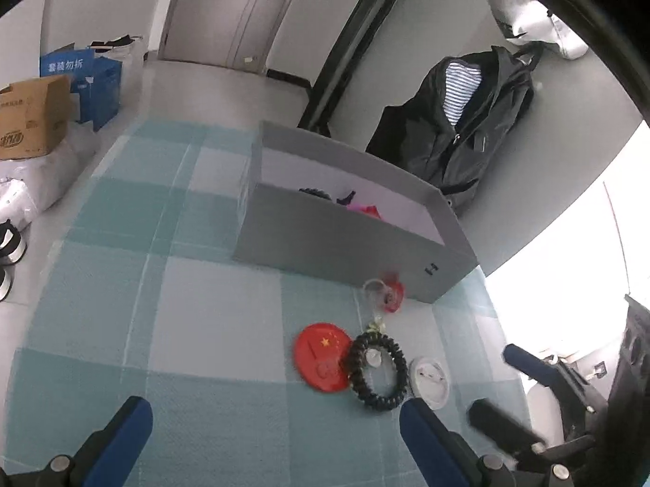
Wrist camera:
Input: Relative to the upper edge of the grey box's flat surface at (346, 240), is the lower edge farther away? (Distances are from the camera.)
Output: yes
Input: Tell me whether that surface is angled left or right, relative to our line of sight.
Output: right
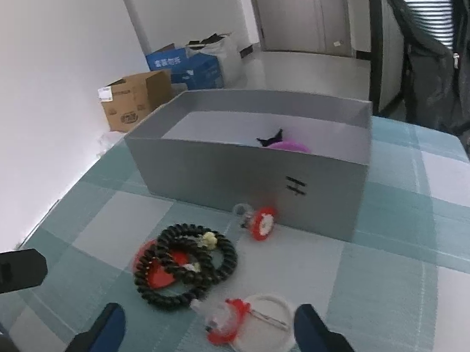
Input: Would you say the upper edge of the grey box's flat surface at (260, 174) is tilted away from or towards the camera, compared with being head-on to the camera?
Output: towards
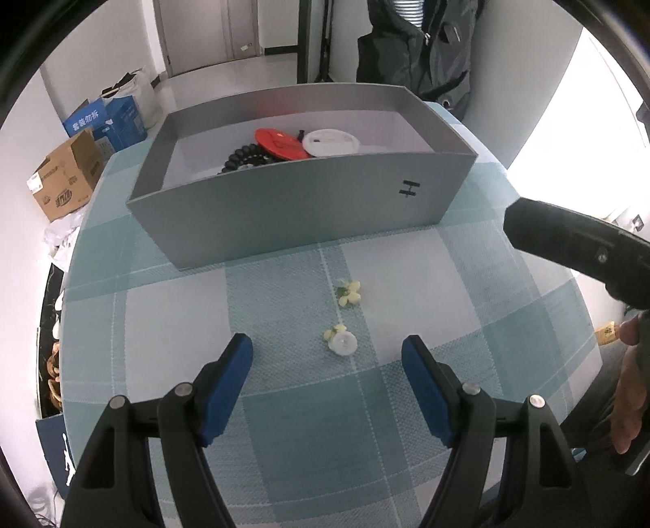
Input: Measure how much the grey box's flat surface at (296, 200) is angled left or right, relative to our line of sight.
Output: 14 degrees right
